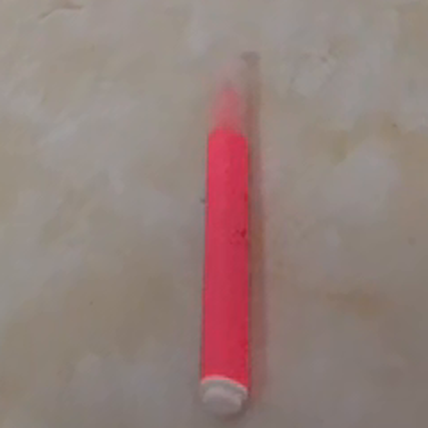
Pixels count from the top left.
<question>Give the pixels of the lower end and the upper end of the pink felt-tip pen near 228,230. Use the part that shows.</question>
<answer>224,415 and 230,57</answer>
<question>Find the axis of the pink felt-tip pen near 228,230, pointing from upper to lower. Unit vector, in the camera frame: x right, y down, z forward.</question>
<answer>x=-0.04, y=0.79, z=-0.61</answer>
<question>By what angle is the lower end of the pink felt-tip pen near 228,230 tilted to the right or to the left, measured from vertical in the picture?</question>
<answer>to the left by 1 deg</answer>
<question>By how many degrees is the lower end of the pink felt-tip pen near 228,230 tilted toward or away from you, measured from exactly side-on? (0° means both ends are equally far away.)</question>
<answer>toward me by 38 deg</answer>
